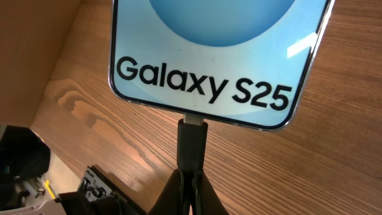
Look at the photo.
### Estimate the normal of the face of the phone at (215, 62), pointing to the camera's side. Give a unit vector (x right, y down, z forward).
[-0.16, 0.22, -0.96]

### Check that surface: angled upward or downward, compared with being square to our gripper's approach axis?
Up.

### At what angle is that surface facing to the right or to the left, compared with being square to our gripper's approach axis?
Left by 9°.

